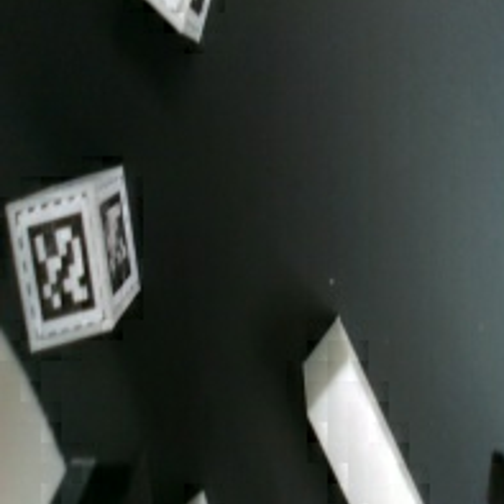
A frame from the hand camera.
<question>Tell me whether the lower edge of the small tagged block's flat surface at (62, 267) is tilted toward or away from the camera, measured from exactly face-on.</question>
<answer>away from the camera</answer>
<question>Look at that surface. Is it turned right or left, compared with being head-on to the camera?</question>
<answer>left</answer>
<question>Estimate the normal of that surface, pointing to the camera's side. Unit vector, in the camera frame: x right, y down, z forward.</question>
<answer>x=-0.08, y=0.19, z=-0.98</answer>
